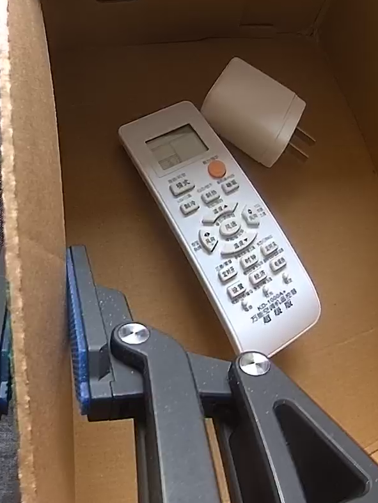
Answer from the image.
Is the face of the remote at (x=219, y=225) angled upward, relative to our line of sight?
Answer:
yes
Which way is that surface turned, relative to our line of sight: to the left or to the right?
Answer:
right
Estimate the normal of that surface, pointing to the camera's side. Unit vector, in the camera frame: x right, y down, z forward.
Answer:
(0.20, -0.31, -0.93)
